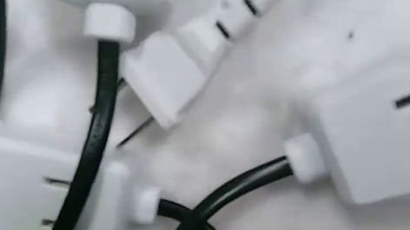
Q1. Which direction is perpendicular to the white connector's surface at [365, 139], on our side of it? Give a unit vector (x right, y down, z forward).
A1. x=-0.01, y=0.17, z=-0.99

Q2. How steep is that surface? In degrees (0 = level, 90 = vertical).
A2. 2 deg

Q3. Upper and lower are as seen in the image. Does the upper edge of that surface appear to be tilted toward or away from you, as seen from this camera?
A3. Toward

